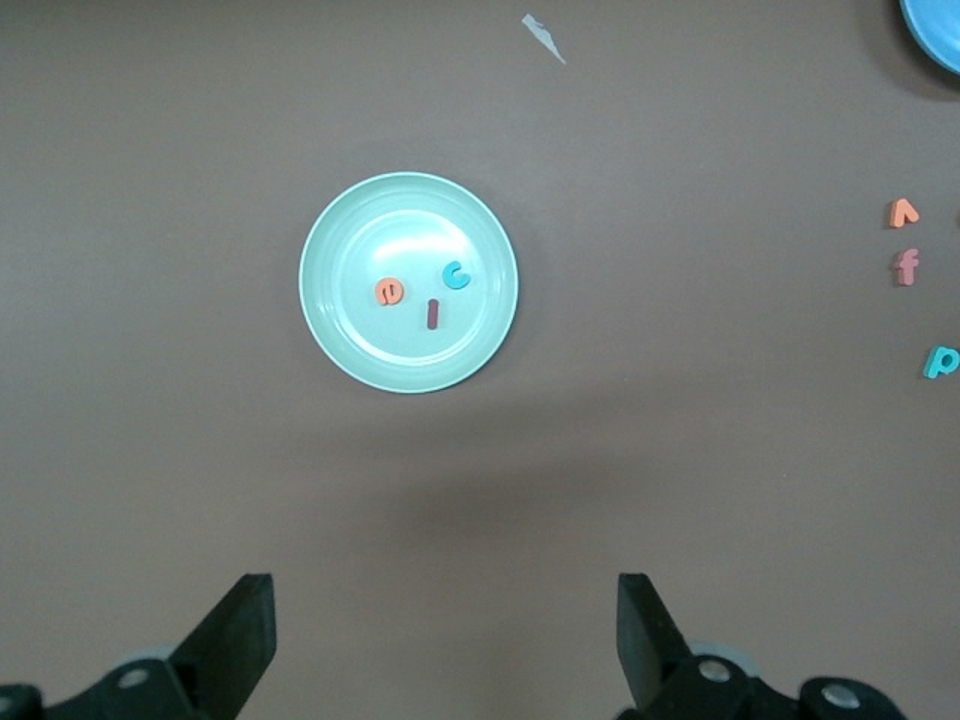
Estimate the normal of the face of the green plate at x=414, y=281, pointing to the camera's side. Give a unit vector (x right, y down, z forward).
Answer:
x=0.00, y=0.12, z=-0.99
